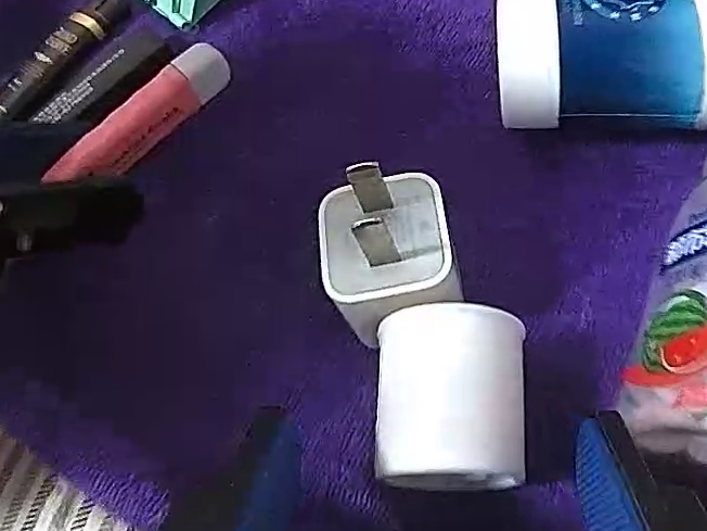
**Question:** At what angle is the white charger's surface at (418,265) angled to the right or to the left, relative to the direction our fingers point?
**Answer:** left by 13 deg

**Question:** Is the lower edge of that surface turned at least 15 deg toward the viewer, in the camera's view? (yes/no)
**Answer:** yes

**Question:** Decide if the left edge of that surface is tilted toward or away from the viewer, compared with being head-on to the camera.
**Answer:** away

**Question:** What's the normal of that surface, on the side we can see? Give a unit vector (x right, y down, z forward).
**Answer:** [-0.27, -0.45, -0.85]

